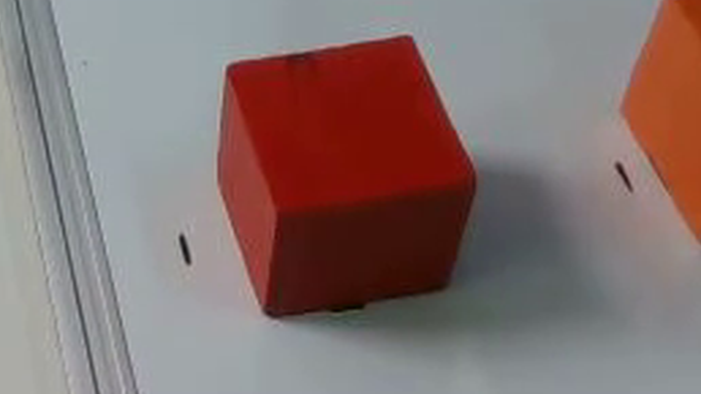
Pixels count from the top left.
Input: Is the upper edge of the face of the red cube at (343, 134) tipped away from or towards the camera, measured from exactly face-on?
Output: away
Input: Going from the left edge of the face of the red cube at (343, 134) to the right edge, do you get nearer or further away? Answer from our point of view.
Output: further away
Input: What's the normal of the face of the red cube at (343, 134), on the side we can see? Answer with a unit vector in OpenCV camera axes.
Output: x=0.12, y=-0.60, z=-0.79
